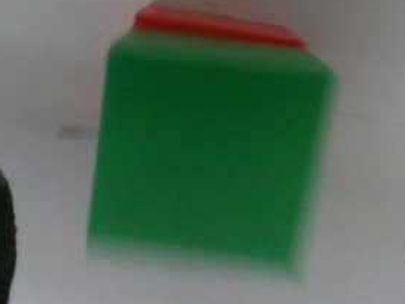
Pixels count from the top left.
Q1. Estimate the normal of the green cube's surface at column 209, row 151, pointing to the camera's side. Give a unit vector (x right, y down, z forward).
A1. x=0.02, y=0.35, z=-0.94

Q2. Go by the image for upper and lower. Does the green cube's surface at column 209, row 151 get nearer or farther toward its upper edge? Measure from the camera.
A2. nearer

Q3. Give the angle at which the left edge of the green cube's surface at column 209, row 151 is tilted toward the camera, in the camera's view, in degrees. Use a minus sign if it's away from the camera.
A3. 2

